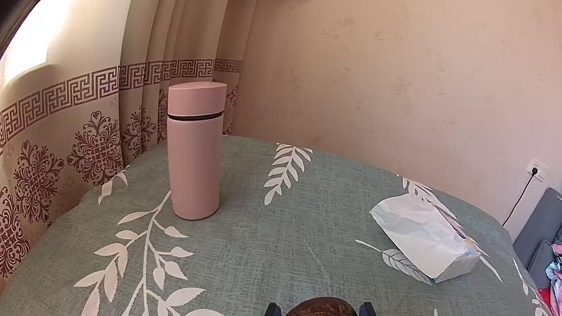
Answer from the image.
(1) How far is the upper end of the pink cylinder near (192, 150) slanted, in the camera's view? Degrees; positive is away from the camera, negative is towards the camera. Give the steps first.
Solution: Ends: upper (194, 82); lower (196, 219)
Axis, lower to upper (right, down, forward): (0.15, -0.90, -0.42)
Result: -25
